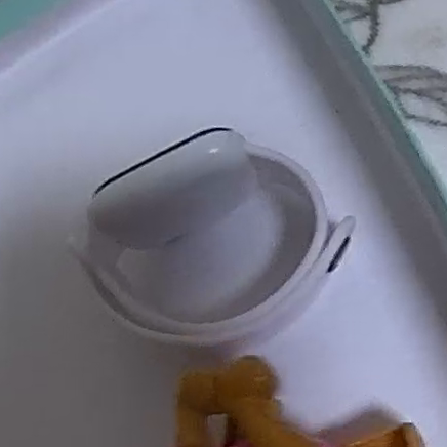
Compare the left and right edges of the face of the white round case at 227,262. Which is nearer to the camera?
the right edge

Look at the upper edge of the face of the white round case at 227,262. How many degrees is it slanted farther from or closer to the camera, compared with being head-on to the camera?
farther from the camera by 25°

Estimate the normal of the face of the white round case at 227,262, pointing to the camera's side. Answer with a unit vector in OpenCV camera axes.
x=-0.38, y=-0.45, z=-0.81

